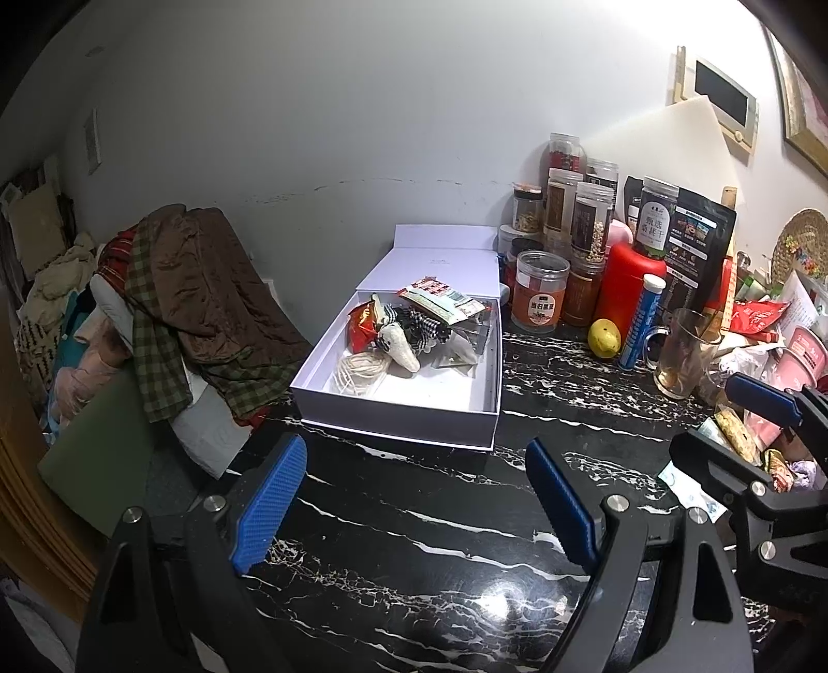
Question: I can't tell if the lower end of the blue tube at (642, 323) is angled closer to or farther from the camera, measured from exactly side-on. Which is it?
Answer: farther

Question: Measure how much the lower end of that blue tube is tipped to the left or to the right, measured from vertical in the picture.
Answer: left by 20 degrees

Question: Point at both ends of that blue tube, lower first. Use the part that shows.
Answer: (623, 369) and (657, 276)

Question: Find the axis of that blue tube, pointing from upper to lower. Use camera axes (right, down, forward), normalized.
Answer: x=0.04, y=0.82, z=0.57

